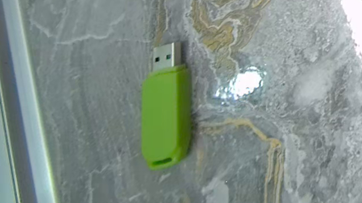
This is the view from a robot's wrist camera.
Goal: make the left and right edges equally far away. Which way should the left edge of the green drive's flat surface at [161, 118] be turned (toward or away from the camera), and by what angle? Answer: turn it toward the camera by 44 degrees
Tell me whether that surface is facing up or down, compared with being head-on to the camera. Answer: down
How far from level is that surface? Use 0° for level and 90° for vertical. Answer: 1 degree
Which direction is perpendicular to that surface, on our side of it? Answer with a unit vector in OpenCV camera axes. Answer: [-0.66, 0.17, -0.73]
